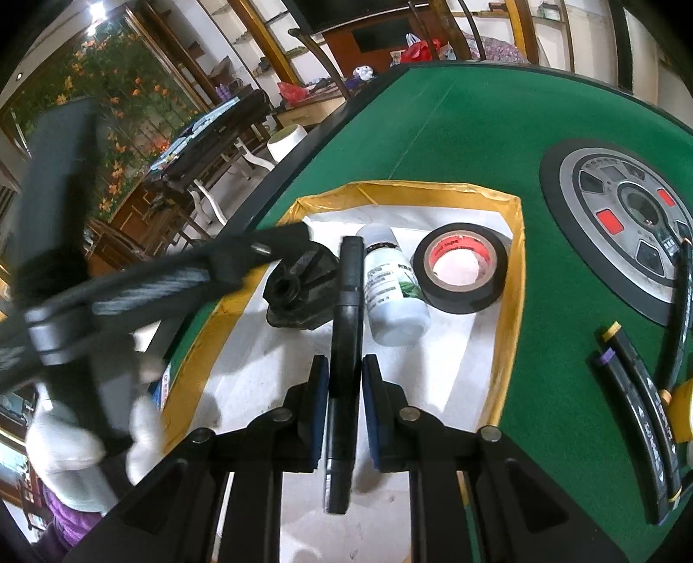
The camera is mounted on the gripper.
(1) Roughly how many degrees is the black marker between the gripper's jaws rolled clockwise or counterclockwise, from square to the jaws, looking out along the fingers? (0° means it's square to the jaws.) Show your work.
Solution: Ends: upper <354, 236>; lower <334, 514>
Axis, lower to upper (right, down, forward): x=0.07, y=-0.91, z=0.41
Fingers: x=0.00, y=-0.22, z=0.98
Result: 5° clockwise.
